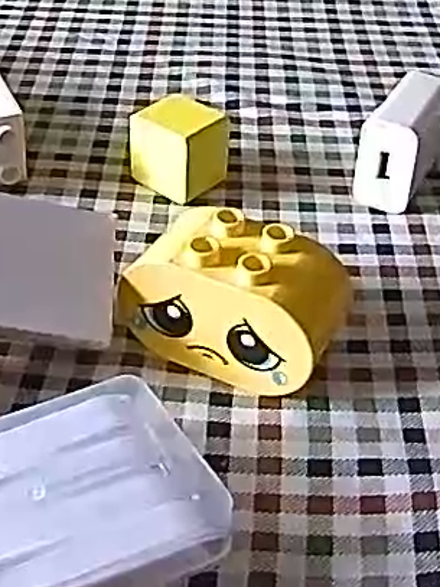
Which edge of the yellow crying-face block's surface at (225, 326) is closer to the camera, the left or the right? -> The right edge.
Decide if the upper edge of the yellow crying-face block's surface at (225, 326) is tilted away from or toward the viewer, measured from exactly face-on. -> Toward.
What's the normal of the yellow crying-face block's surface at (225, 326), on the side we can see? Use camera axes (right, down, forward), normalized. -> [-0.46, 0.54, -0.71]
